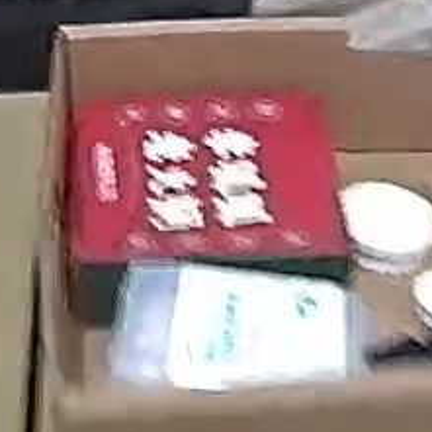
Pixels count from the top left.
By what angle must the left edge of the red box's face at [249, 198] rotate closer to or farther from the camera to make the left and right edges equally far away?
Turn it farther from the camera by 6 degrees
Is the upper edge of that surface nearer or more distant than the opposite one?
More distant
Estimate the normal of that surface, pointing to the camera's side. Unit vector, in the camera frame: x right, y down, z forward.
[0.05, -0.77, -0.63]
